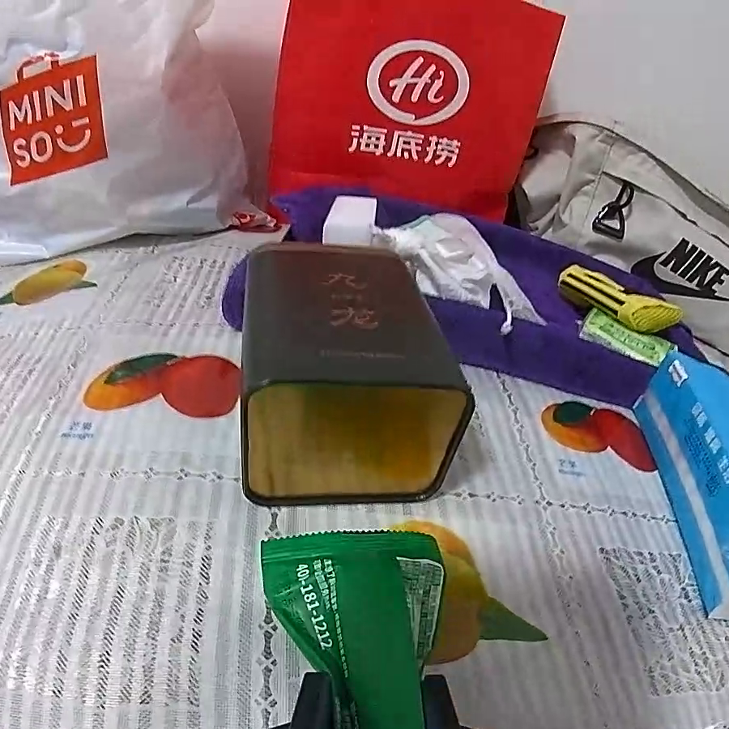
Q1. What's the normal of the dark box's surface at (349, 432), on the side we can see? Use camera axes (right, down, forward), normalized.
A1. (0.16, 0.59, -0.79)

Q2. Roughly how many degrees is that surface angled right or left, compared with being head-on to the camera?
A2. right by 11°

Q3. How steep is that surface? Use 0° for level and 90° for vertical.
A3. 89°

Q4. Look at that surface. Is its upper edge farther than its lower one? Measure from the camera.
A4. no

